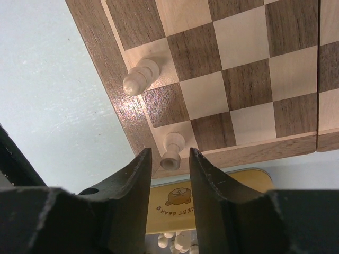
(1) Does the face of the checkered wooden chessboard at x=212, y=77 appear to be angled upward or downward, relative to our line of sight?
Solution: Down
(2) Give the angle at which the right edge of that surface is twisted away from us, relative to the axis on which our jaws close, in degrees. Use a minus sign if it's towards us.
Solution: -7
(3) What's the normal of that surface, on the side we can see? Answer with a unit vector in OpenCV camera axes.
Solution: (-0.13, 0.47, -0.87)
